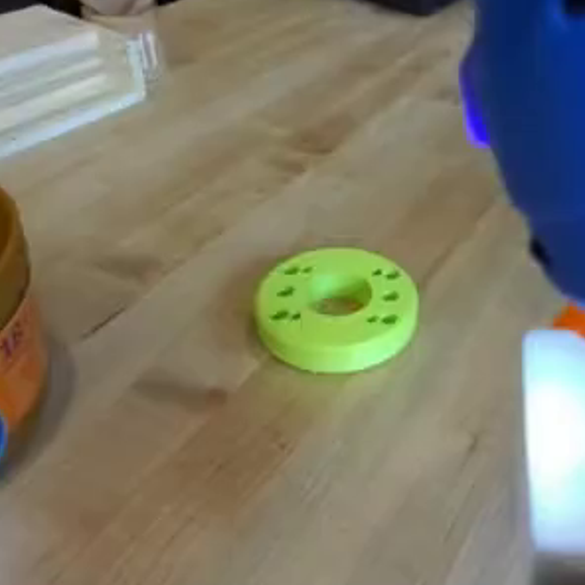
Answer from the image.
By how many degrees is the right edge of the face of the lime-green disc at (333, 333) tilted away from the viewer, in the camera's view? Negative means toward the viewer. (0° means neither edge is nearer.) -5
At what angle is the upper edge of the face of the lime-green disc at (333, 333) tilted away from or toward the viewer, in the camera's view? 47° away
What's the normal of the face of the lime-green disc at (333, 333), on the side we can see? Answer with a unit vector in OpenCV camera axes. (-0.09, -0.76, -0.64)
